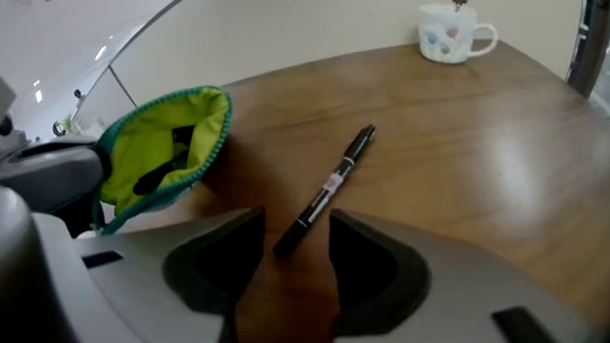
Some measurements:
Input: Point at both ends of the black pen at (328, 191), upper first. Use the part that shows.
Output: (371, 125) and (277, 256)
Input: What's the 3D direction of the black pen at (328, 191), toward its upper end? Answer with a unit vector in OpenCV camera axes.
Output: (0.61, -0.74, 0.30)
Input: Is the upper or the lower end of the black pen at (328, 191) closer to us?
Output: lower
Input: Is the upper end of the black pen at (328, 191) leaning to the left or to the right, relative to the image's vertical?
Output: right
